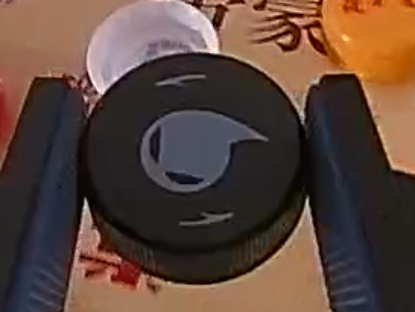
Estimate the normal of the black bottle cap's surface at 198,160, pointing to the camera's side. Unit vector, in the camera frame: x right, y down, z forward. x=-0.02, y=-0.39, z=-0.92
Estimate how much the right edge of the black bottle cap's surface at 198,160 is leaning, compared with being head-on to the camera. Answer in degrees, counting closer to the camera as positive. 2
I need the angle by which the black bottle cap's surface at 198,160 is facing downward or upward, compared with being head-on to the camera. up by 23°
